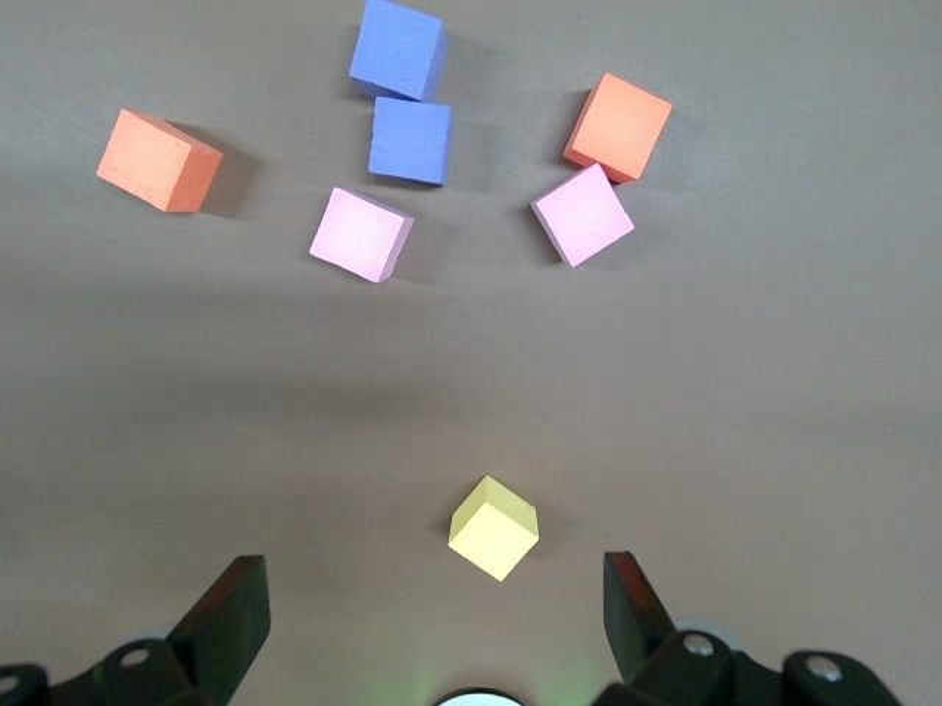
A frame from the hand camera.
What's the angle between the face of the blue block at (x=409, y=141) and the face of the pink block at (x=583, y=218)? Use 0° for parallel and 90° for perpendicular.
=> 1°
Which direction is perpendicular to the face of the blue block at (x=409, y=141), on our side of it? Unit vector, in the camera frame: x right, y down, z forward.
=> x=-0.05, y=0.20, z=-0.98
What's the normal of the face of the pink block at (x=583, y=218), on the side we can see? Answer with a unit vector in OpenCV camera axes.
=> x=-0.04, y=0.18, z=-0.98
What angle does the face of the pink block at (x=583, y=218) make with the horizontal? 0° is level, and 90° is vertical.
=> 3°
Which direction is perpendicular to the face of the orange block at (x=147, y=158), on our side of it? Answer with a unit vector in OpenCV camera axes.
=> x=-0.02, y=0.23, z=-0.97
